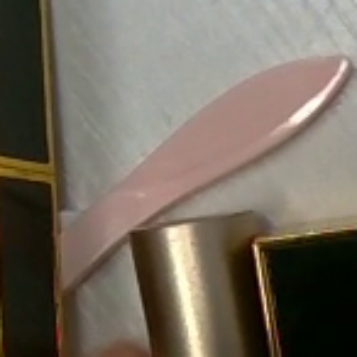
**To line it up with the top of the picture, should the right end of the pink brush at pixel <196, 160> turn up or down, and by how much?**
turn it 35 degrees down

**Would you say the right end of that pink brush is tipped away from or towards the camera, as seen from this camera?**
towards

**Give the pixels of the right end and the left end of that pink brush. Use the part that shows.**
<346, 56> and <44, 267>

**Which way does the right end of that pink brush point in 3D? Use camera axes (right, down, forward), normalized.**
[0.80, -0.57, -0.18]

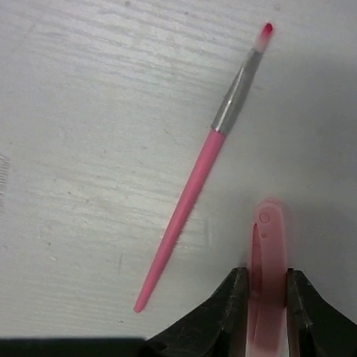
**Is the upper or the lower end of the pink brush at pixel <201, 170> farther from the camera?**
lower

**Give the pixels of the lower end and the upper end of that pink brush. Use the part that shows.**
<136, 311> and <269, 23>

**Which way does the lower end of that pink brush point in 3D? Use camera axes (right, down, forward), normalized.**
[-0.39, 0.88, 0.27]

